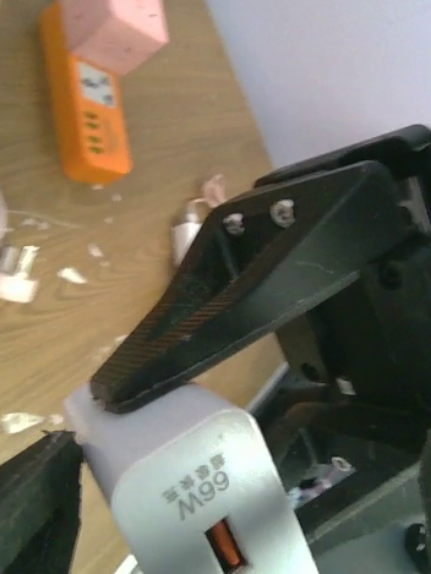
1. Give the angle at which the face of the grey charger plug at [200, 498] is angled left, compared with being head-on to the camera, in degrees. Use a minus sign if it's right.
-26
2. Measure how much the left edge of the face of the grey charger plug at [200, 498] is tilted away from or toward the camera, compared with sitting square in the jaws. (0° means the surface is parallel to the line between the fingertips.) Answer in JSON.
{"direction": "toward", "degrees": 29}
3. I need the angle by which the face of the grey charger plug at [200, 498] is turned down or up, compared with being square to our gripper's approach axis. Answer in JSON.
{"direction": "up", "degrees": 21}
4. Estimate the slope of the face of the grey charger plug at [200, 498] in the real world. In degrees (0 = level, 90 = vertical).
32°
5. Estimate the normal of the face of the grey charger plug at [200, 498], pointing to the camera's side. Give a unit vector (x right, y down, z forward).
(0.42, 0.06, -0.90)
